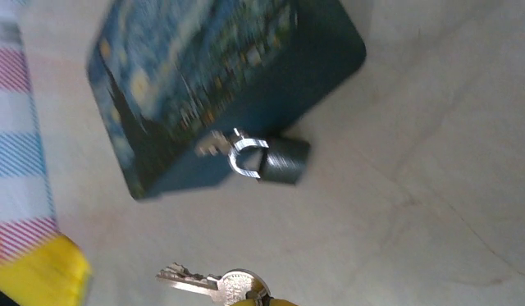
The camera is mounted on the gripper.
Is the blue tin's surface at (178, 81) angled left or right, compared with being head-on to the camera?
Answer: Left.
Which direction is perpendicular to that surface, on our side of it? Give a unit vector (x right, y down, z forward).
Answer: x=-0.65, y=0.03, z=-0.76
